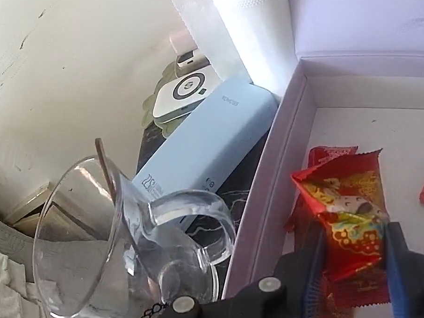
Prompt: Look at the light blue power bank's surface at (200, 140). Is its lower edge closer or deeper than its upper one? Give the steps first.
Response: Normal (right, down, forward): x=-0.46, y=-0.54, z=-0.70
Result: closer

